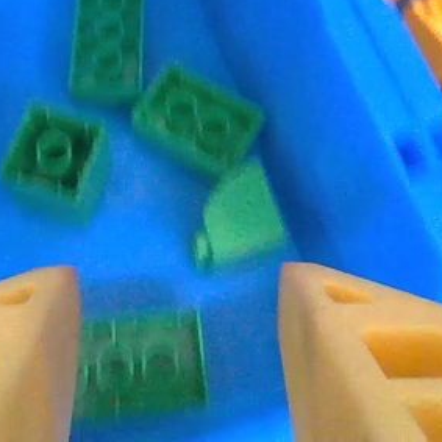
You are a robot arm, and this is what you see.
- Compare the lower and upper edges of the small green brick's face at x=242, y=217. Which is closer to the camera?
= lower
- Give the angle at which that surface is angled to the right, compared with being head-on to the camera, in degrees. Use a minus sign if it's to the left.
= 8
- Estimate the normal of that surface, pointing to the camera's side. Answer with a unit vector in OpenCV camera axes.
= (0.10, -0.26, -0.96)
